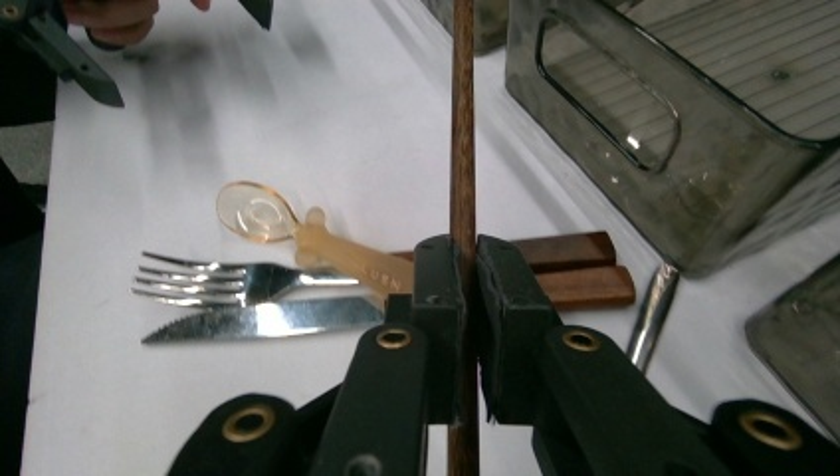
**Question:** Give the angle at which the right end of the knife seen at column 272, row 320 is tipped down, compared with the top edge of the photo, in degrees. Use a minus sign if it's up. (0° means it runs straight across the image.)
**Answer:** -5

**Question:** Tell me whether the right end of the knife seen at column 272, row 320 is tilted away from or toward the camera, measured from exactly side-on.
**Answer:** Toward.

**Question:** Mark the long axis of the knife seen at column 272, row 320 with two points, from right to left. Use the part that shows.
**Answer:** column 382, row 310 and column 143, row 332

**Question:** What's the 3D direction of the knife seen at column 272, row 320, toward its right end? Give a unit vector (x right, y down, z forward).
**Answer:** (0.99, -0.11, -0.09)

